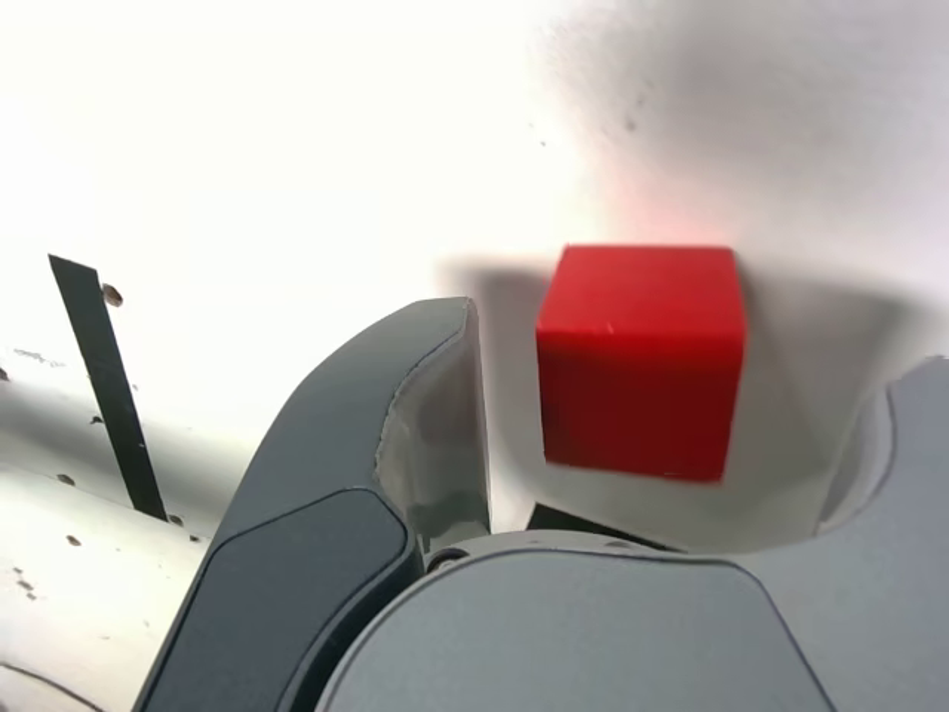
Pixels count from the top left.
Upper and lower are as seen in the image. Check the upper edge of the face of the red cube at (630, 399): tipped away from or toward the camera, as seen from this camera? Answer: Toward the camera
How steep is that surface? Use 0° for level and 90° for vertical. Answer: 4 degrees
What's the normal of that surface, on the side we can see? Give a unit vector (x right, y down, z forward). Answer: (-0.26, 0.51, -0.82)
